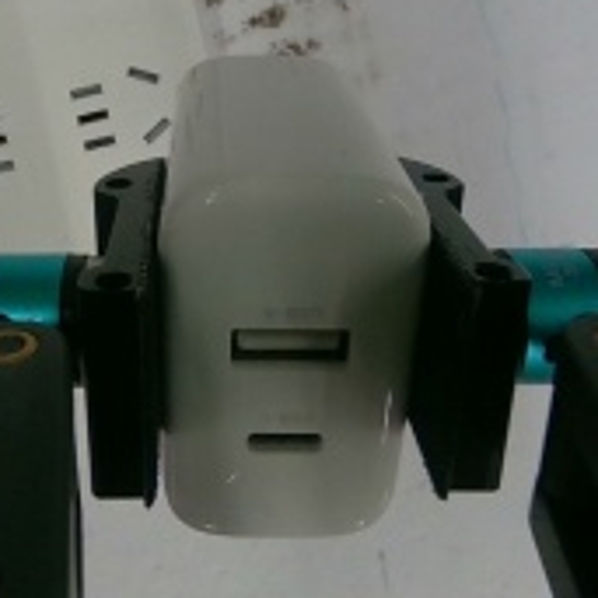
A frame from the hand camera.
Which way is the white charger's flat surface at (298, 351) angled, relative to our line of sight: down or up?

down

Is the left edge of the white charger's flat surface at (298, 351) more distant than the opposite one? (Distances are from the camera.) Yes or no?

no

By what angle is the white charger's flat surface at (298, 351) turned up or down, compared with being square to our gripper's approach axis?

0°

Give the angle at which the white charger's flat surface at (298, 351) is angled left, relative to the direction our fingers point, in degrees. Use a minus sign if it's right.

-1

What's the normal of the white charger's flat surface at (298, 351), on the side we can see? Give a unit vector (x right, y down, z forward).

(0.15, 0.46, -0.88)

